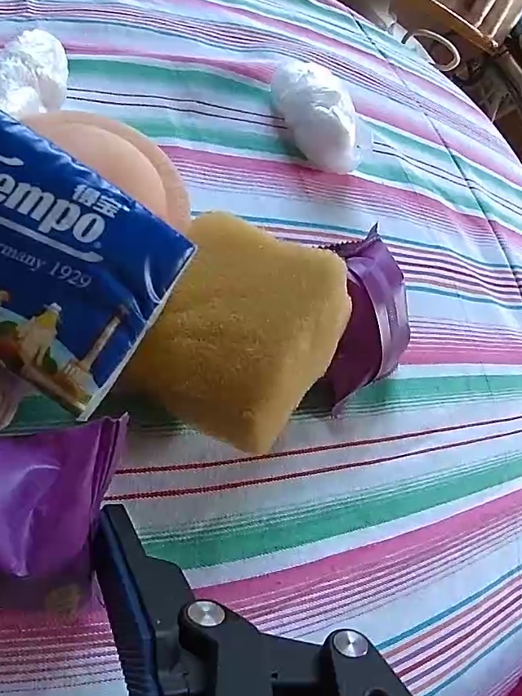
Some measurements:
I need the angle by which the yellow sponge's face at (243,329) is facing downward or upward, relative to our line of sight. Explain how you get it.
Normal (right, down, forward): x=0.32, y=-0.40, z=-0.86
Result: Upward by 27 degrees
